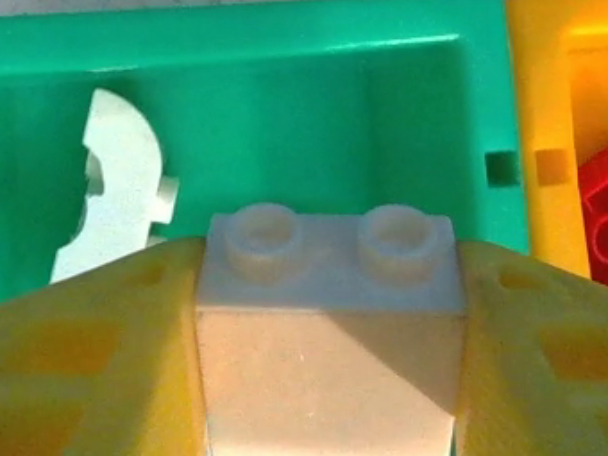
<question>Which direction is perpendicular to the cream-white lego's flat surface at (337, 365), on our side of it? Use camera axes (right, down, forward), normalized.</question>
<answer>[-0.06, 0.66, -0.75]</answer>
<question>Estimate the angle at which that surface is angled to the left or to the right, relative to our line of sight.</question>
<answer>2° left.</answer>
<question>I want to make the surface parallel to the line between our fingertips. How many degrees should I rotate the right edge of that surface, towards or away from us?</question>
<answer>Turn it 1° away from us.</answer>
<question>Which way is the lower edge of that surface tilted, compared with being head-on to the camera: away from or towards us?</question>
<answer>Away.</answer>
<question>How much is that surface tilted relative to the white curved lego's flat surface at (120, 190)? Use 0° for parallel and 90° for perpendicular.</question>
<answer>33°.</answer>
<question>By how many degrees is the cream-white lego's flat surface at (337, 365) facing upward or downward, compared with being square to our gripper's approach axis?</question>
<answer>2° up.</answer>
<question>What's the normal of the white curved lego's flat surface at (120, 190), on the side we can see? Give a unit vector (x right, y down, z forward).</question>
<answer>[0.16, 0.18, -0.97]</answer>
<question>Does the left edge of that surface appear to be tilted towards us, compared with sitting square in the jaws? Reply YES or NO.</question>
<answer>YES</answer>
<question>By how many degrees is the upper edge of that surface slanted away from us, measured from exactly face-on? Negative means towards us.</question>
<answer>-8</answer>
